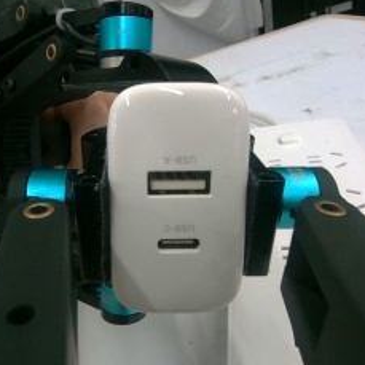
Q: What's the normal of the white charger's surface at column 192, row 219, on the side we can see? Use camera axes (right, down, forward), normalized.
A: (0.19, 0.14, -0.97)
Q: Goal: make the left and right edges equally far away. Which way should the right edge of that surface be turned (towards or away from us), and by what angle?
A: Turn it towards us by 13°.
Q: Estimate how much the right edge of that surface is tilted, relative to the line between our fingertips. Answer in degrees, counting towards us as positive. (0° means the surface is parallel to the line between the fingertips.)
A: -3
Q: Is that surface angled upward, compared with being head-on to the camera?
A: No.
